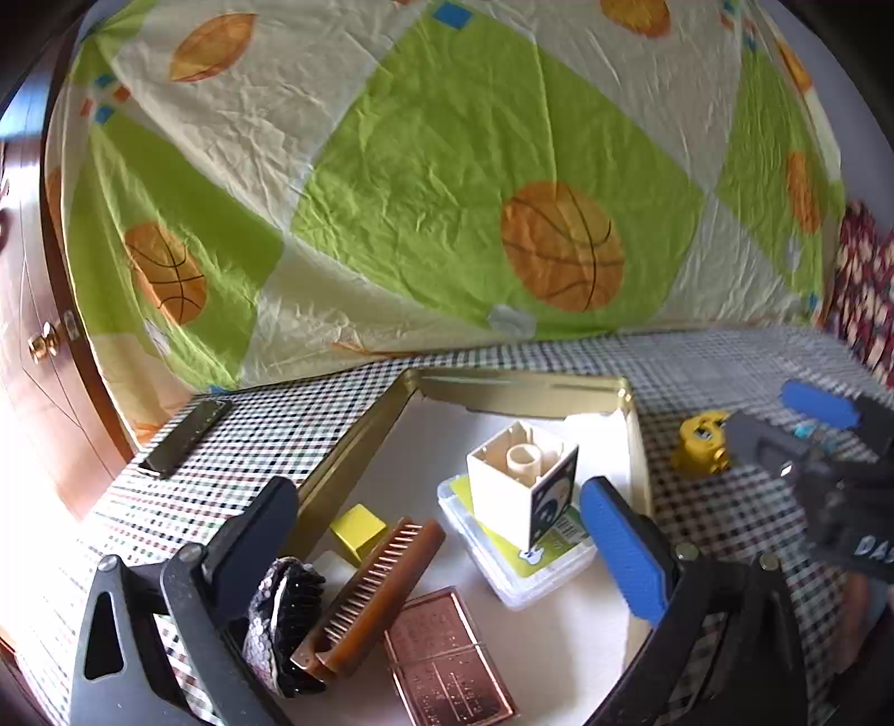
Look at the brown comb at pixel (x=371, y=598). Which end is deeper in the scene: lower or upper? upper
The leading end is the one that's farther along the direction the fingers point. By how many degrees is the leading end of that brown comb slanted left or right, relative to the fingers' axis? 26° right
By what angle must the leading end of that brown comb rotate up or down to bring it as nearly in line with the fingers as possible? turn it 14° down
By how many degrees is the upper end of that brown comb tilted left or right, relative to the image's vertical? 35° right
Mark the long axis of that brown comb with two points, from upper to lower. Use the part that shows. (x=426, y=515) and (x=313, y=676)
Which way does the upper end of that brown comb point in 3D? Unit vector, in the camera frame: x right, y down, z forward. [0.40, -0.39, 0.83]
